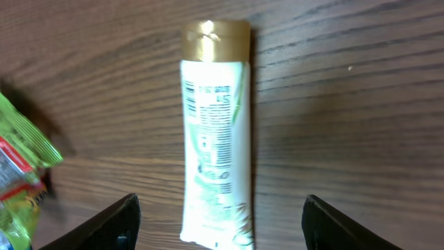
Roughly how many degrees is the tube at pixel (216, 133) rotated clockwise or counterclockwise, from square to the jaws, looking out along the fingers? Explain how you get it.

Ends: upper (216, 20); lower (215, 249)
Axis, lower to upper (right, down, forward): (0.01, -0.94, -0.35)
Fingers: (0.00, -0.42, 0.91)
Result: 0°.

